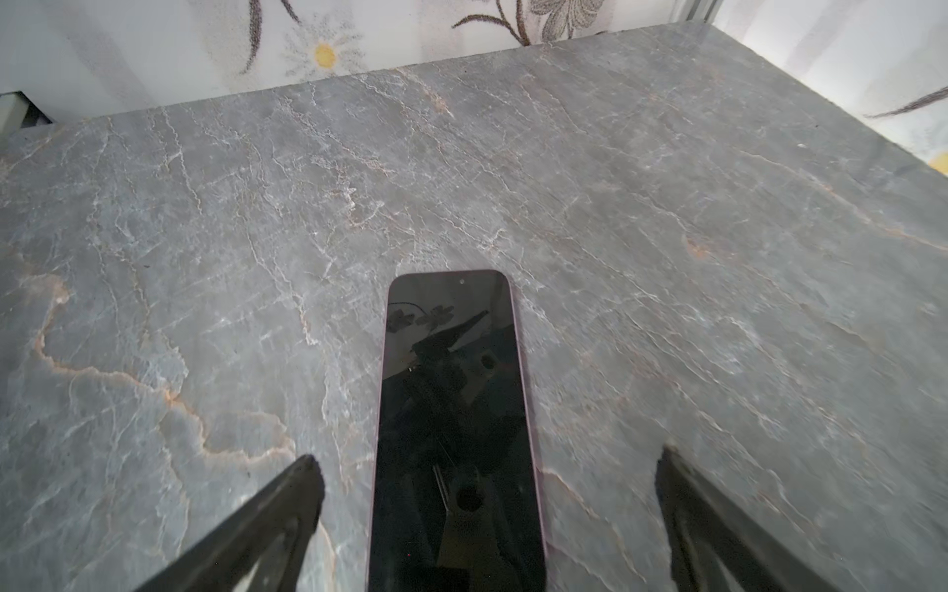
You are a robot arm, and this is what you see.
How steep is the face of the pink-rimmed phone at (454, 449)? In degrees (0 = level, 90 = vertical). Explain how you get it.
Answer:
Normal (right, down, forward): x=0.00, y=-0.50, z=-0.87
Up: x=0.03, y=-0.51, z=-0.86
Result: 2°
